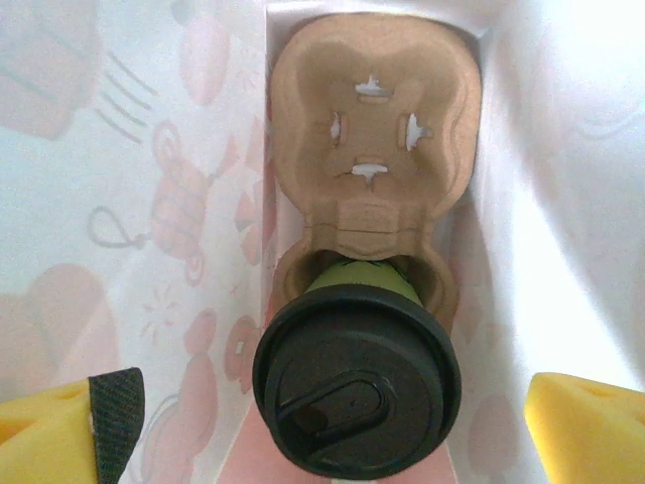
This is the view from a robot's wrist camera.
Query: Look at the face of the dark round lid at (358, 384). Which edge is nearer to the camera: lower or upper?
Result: The upper edge.
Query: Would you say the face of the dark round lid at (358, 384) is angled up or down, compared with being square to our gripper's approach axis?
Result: Up.
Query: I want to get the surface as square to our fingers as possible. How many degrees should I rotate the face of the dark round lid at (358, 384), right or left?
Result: Turn it 10 deg right.
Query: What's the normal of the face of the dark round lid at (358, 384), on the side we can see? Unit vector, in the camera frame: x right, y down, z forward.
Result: (-0.17, 0.23, -0.96)
